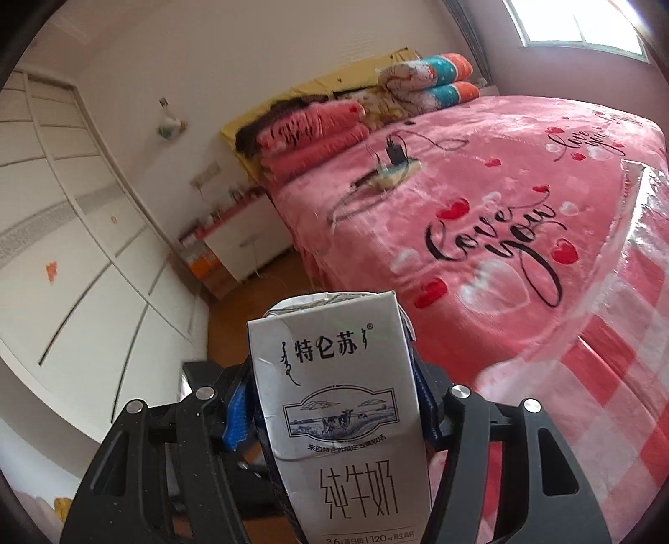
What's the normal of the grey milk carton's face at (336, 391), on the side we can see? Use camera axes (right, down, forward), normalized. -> [-0.09, -0.35, -0.93]
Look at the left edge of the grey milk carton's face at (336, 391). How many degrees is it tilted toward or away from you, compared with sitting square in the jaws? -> Away by 5°
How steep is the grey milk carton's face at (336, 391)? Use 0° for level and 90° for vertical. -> 38°
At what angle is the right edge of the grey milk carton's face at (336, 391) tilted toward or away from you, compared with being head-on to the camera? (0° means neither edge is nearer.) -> Toward by 5°
